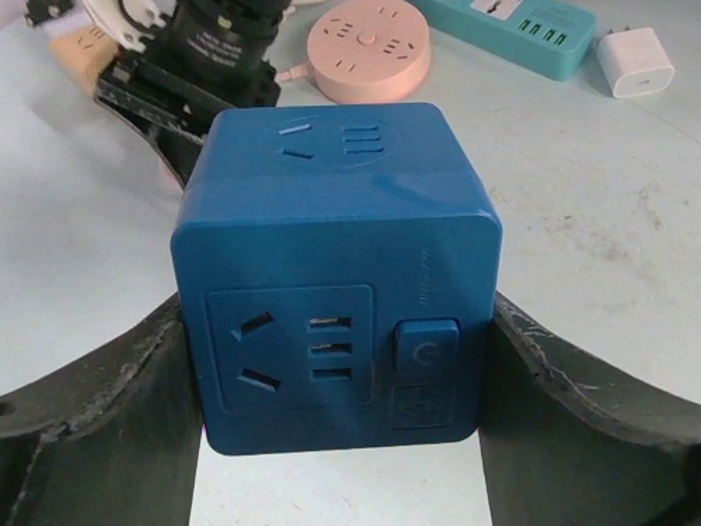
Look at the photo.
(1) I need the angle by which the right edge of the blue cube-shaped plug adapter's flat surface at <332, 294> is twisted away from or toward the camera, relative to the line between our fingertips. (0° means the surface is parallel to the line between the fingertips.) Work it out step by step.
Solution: Normal (right, down, forward): [0.05, 0.48, -0.87]
Line between the fingertips: [1.00, 0.00, -0.01]
Result: Away by 3°.
